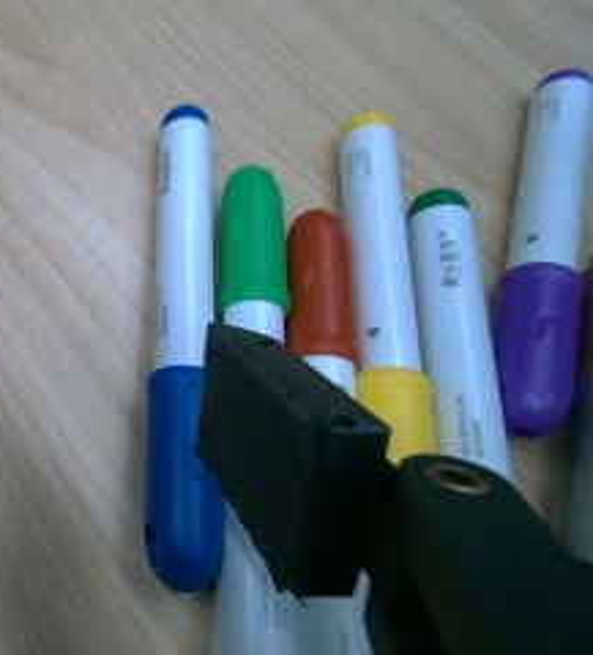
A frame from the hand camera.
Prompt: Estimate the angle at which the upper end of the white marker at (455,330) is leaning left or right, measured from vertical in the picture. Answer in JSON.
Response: {"direction": "left", "degrees": 9}

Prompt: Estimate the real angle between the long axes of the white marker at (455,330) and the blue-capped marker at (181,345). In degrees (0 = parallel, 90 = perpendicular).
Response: 4 degrees.

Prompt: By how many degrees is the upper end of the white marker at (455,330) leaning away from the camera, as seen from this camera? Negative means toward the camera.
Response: 31

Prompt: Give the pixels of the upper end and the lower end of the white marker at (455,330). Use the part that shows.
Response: (434,189) and (477,475)

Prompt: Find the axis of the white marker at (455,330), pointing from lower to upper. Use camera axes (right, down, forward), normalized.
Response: [0.00, -0.86, 0.51]

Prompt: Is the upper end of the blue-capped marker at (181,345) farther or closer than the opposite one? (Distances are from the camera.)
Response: Farther.

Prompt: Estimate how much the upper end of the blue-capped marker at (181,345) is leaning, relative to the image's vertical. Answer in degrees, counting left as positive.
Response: -1

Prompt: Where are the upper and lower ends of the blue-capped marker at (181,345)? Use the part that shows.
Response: (186,106) and (175,588)

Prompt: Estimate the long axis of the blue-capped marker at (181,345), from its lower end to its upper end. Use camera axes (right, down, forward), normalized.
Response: [-0.06, -0.88, 0.48]

